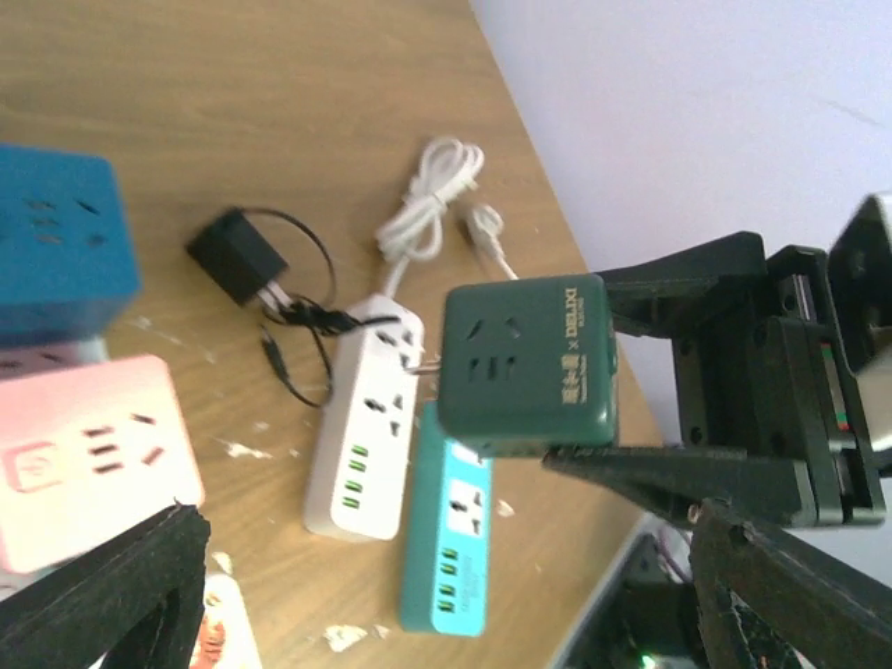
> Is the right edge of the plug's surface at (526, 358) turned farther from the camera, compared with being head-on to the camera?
No
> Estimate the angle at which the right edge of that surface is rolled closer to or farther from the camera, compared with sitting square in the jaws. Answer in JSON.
{"direction": "closer", "degrees": 18}
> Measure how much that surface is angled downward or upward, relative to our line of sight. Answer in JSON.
{"direction": "up", "degrees": 19}
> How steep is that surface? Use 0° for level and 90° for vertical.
63 degrees
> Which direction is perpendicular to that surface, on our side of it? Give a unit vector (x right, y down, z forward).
(-0.31, -0.35, -0.88)
